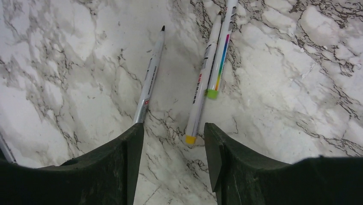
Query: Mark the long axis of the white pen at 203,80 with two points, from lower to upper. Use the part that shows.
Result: 188,143 and 220,11
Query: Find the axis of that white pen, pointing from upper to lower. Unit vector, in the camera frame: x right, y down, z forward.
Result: x=-0.23, y=0.97, z=-0.01
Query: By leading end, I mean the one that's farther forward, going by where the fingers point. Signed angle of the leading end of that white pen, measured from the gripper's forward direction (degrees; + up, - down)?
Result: 40
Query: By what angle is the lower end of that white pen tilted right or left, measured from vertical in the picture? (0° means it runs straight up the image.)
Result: 13 deg left
